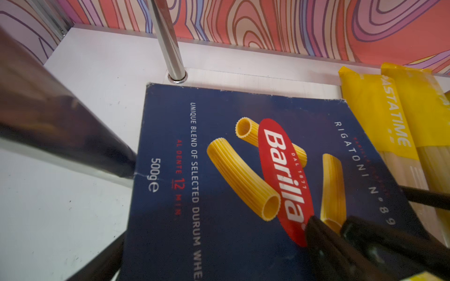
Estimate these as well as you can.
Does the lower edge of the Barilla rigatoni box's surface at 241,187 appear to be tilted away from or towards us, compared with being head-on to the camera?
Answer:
towards
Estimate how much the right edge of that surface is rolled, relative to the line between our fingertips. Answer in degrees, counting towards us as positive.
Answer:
-14
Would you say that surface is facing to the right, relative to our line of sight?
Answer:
yes
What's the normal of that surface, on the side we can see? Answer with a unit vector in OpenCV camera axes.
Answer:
x=0.25, y=-0.53, z=-0.81
